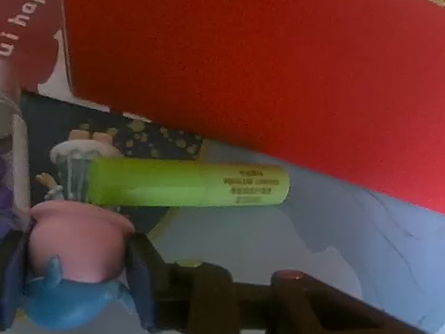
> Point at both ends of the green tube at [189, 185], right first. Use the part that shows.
[289, 186] and [88, 182]
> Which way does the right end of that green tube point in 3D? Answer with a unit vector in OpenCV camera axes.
(0.87, 0.04, 0.50)
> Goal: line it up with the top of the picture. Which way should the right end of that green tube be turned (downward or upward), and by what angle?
turn it 1° up
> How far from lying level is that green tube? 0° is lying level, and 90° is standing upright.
15°
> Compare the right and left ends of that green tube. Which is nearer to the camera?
left
